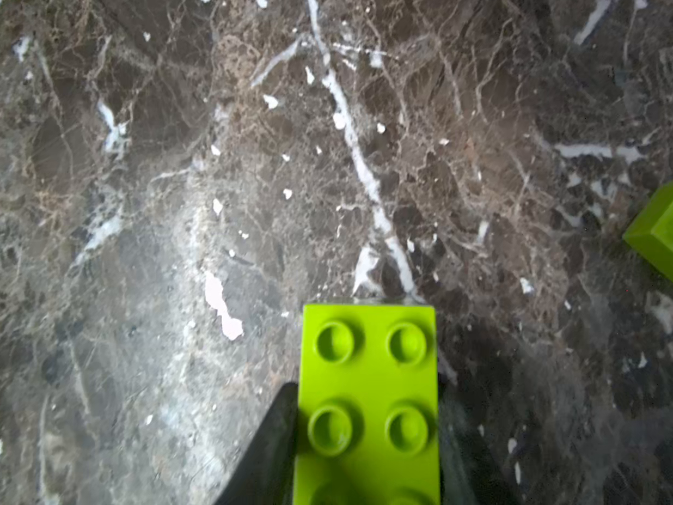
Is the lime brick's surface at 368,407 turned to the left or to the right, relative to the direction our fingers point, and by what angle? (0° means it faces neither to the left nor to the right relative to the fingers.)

Left by 2 degrees.

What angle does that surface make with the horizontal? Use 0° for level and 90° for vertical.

2 degrees.

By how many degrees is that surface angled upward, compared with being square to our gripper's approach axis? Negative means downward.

41

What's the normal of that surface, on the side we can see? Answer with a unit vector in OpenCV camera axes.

x=-0.09, y=-0.09, z=-0.99

